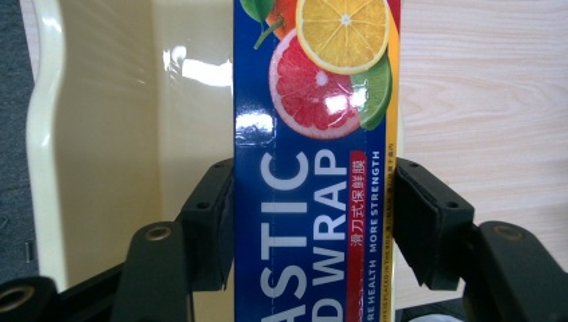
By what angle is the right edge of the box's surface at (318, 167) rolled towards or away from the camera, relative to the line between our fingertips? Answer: 3 deg away
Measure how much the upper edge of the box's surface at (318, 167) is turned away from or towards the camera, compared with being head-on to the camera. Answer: 3 deg towards
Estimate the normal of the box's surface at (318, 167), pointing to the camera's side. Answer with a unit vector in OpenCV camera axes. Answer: (0.05, 0.03, -1.00)
